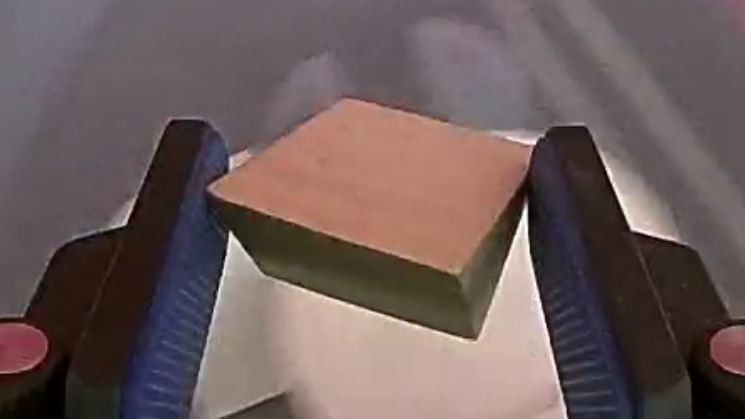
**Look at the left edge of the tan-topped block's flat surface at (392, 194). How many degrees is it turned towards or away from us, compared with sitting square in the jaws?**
1° away

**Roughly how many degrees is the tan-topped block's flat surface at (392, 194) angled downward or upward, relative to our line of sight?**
44° up

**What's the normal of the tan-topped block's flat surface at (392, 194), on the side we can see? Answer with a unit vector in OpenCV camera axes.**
x=-0.02, y=-0.68, z=-0.73

